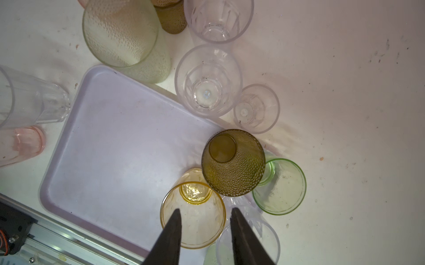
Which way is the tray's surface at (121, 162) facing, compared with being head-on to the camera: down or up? Down
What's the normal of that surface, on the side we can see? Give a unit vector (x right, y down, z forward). (0.07, 0.07, -1.00)
